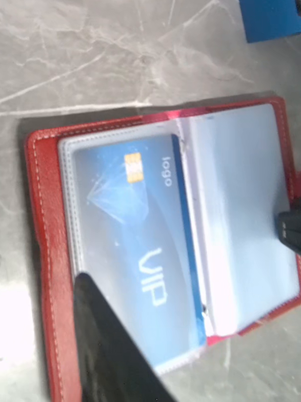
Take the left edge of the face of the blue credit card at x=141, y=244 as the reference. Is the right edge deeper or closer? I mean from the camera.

Deeper

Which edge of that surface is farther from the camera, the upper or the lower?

Lower

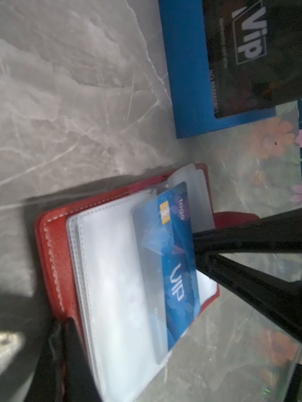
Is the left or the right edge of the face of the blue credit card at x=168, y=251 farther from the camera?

Right

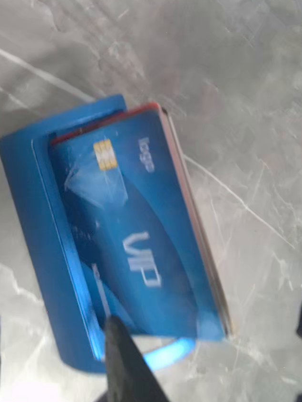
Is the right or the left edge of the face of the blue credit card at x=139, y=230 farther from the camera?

Left

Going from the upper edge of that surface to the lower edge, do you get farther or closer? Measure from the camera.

Farther

